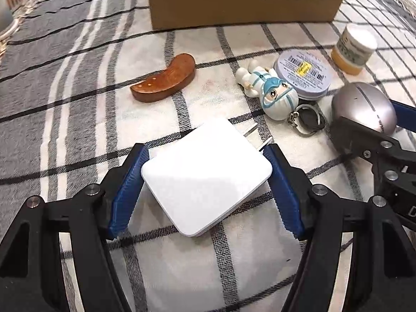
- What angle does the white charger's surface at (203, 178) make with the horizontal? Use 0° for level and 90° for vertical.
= 7°.
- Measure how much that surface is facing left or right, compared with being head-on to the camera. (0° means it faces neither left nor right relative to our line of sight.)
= Left by 4°.
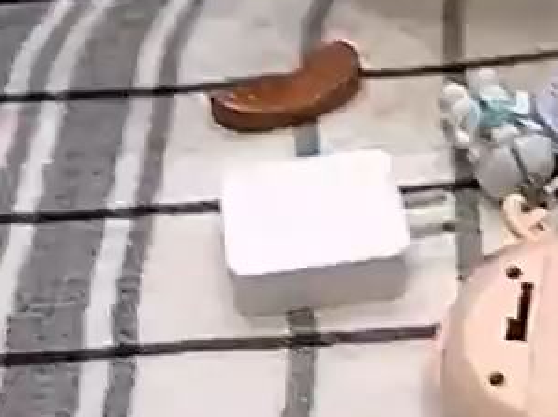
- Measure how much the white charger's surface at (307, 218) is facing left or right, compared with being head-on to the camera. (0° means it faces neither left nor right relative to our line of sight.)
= Left by 4°.
